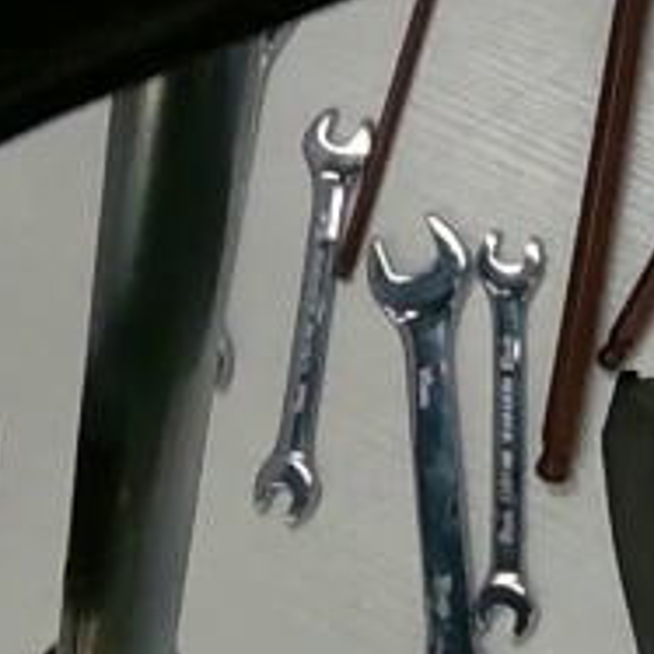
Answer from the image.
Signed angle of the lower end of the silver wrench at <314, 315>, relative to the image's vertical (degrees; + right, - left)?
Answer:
-8
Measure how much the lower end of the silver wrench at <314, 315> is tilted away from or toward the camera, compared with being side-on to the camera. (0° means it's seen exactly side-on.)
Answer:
9° toward the camera.
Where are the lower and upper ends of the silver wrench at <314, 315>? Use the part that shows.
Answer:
<284, 522> and <344, 111>
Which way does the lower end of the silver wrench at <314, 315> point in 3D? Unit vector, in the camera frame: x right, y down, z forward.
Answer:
x=-0.14, y=0.98, z=-0.15
